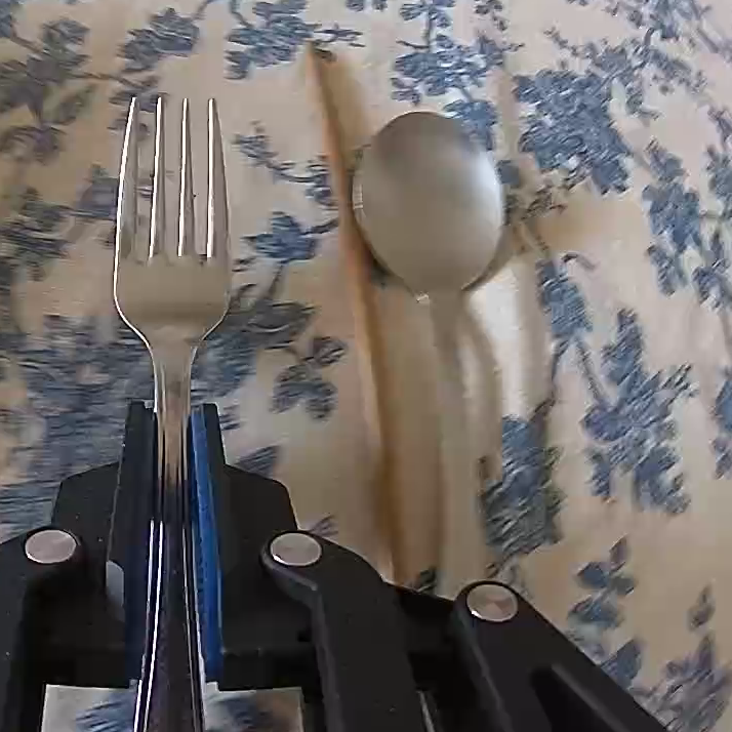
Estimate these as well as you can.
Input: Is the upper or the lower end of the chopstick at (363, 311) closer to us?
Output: lower
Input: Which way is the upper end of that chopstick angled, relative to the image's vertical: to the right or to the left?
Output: left
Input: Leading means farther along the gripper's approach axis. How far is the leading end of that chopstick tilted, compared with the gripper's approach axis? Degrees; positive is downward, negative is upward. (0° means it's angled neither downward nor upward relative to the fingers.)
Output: -43
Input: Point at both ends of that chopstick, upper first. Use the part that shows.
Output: (312, 46) and (390, 578)
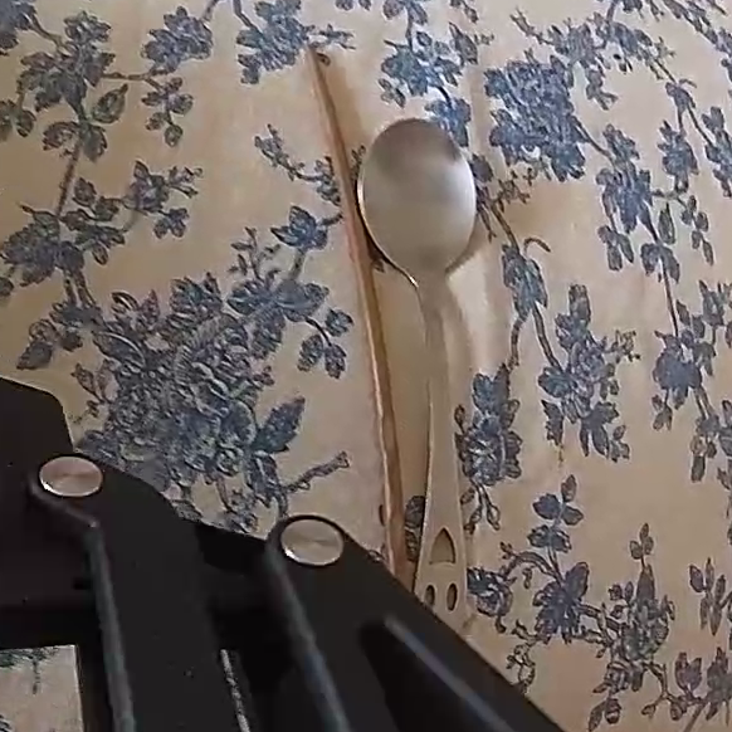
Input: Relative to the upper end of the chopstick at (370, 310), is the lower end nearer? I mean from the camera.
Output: yep
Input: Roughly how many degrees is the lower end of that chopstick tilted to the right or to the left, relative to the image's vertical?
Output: 9° right
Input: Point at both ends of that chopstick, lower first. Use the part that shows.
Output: (396, 578) and (310, 46)
